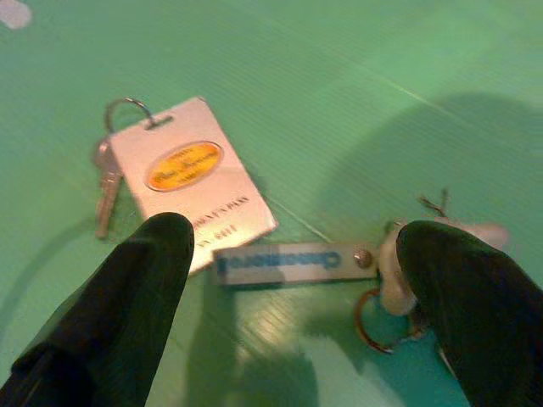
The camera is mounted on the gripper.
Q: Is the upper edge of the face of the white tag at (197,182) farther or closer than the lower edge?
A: Farther.
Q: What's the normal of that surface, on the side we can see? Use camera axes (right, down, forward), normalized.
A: [-0.06, -0.39, -0.92]
